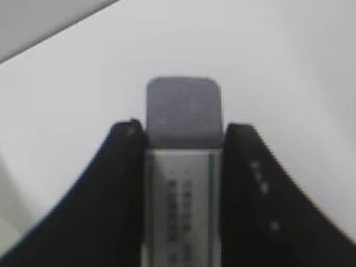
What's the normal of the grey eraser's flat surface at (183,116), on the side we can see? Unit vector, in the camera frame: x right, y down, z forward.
(-0.08, -0.29, -0.95)
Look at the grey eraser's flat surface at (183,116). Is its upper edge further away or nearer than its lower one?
Further away
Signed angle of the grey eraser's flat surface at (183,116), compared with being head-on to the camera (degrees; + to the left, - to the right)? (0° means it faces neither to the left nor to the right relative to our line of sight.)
4
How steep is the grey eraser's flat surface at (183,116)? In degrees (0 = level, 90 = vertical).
3 deg
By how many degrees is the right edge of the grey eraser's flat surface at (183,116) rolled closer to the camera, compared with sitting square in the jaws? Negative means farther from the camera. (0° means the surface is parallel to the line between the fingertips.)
5
